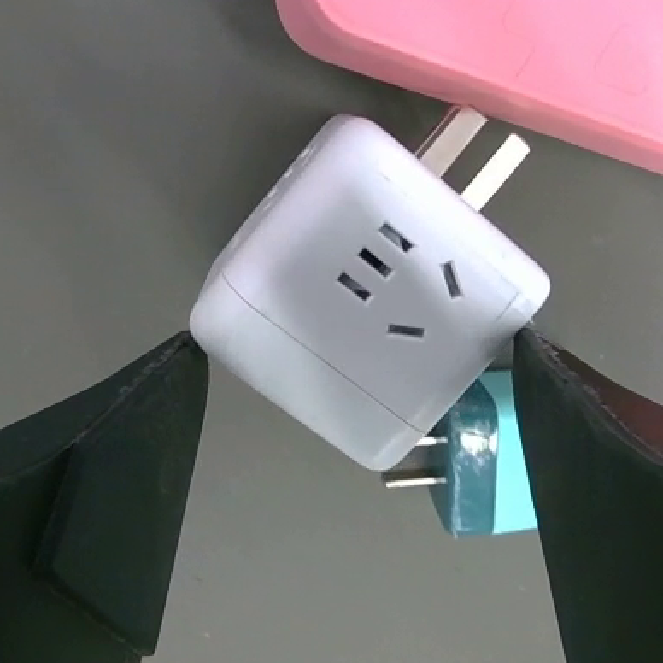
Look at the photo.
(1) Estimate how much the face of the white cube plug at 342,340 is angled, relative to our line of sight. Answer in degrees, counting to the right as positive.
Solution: 3
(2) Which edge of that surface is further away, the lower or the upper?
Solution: Lower.
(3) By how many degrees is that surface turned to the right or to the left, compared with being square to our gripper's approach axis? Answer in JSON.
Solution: {"direction": "right", "degrees": 6}
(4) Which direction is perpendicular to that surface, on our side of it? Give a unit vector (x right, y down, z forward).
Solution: (0.03, 0.29, -0.96)
